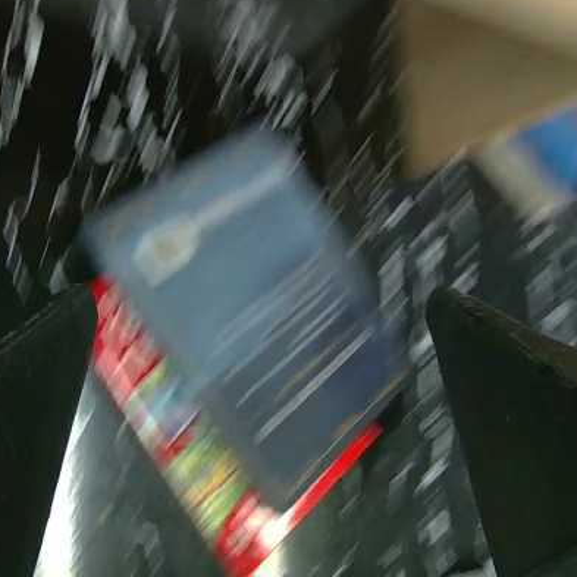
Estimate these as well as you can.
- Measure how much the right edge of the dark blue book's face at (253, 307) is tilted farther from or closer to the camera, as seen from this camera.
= Farther by 28 degrees.
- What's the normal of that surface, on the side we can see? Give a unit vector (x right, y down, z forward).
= [0.52, -0.15, -0.84]
